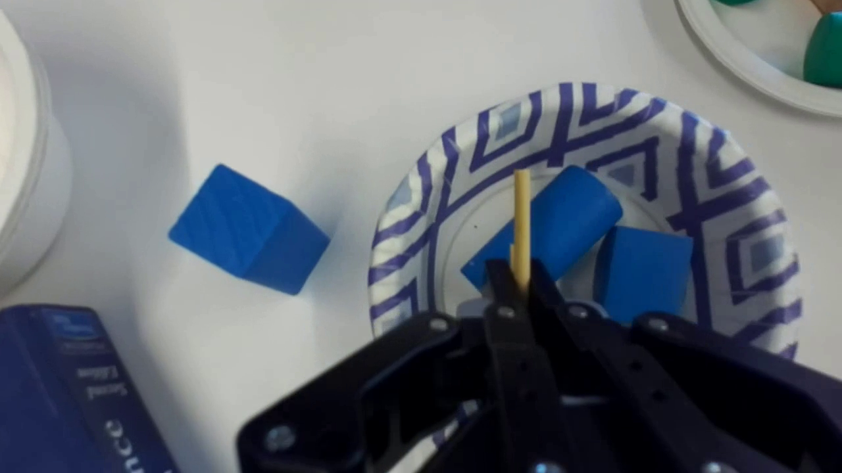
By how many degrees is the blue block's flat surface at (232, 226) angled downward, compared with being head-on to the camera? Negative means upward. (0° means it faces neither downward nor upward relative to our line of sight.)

-15

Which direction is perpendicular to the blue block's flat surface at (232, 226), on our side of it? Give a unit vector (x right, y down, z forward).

[0.00, -0.23, -0.97]

